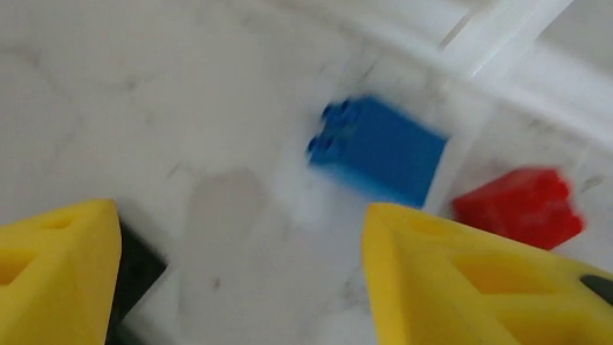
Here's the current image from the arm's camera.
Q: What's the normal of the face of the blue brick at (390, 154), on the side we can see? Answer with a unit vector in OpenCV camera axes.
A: (0.36, 0.01, -0.93)
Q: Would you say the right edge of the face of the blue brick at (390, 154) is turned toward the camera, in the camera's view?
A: Nope
